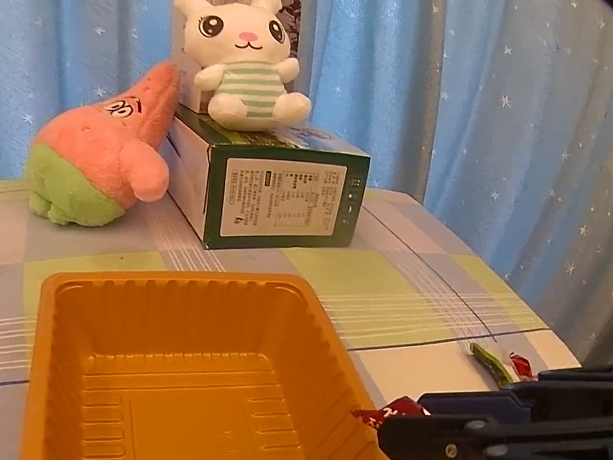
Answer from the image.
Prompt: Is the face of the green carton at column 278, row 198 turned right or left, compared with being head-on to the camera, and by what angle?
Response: 27° right

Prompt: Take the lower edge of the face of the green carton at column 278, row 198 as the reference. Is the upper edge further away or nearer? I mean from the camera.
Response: nearer

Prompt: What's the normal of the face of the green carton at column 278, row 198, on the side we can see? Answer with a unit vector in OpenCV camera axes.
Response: x=0.46, y=0.43, z=-0.78

